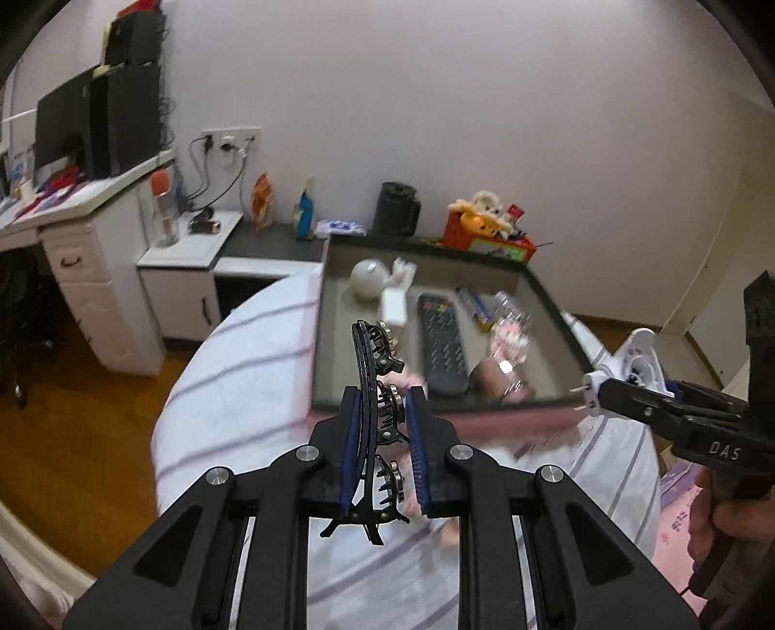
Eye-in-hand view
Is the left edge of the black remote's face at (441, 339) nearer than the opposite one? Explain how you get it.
Normal (right, down, forward): [0.19, -0.77, -0.61]
Result: Yes

